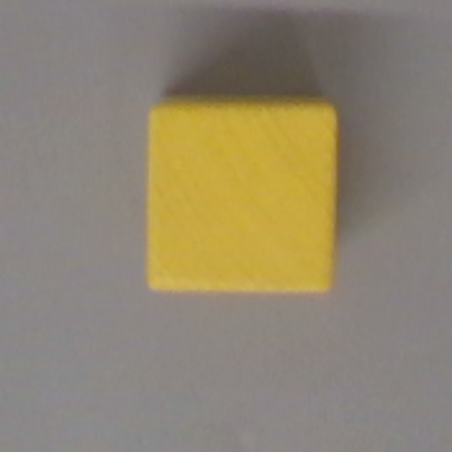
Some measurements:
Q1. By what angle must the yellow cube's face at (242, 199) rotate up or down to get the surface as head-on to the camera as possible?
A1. turn it 3° up

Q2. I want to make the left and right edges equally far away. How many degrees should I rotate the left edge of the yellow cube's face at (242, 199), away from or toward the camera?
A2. turn it 2° away from the camera

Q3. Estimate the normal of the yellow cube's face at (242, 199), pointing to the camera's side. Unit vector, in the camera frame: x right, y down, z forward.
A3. [0.02, 0.07, -1.00]

